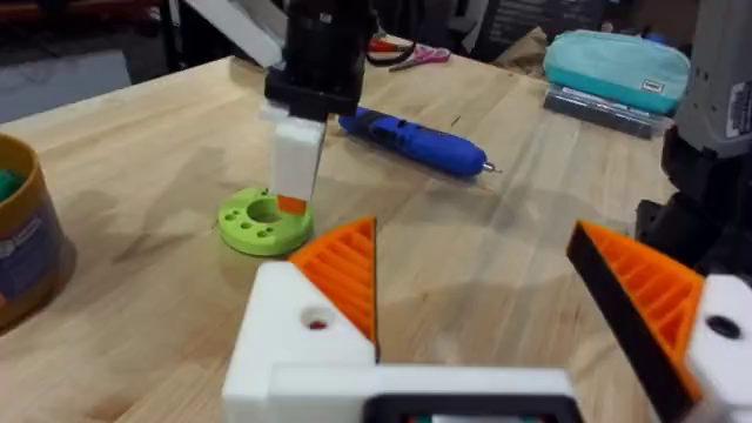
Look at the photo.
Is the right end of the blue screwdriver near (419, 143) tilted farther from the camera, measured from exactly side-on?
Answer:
no
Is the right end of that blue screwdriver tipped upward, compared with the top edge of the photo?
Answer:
no
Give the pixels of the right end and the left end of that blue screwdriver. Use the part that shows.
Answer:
(499, 172) and (340, 115)
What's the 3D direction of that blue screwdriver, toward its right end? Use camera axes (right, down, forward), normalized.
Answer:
x=0.86, y=0.38, z=-0.35
